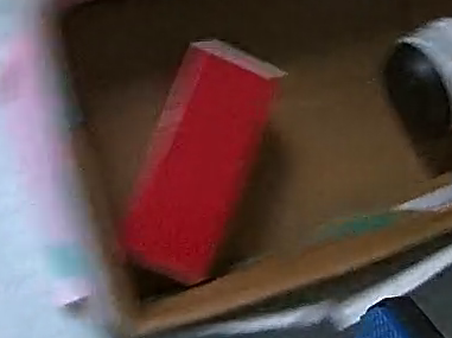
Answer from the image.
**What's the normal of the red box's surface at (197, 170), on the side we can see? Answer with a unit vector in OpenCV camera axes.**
(0.31, -0.17, -0.93)

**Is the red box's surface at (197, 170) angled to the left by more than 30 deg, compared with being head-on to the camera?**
No.

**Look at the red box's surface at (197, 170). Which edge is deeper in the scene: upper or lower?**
The upper edge.

